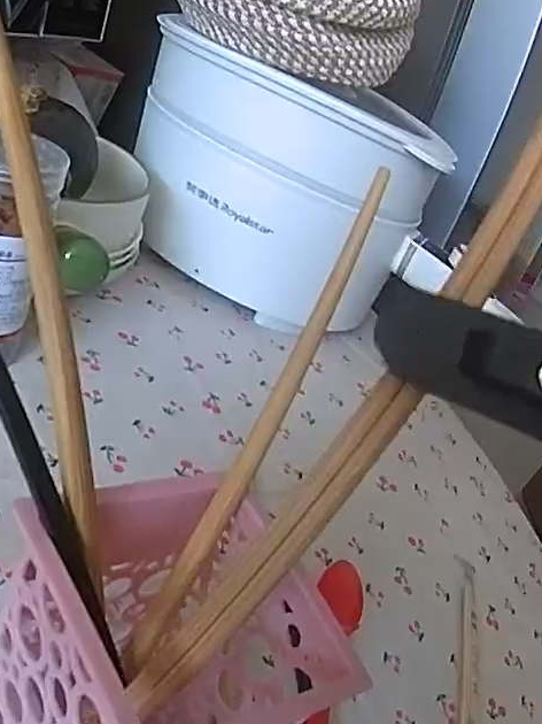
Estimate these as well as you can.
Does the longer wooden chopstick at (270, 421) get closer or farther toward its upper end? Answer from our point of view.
farther

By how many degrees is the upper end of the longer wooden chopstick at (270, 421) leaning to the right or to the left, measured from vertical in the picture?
27° to the right

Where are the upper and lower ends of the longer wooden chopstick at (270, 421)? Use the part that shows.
(384, 167) and (128, 667)

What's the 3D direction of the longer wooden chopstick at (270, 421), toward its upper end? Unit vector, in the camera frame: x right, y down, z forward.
(0.46, -0.86, 0.22)

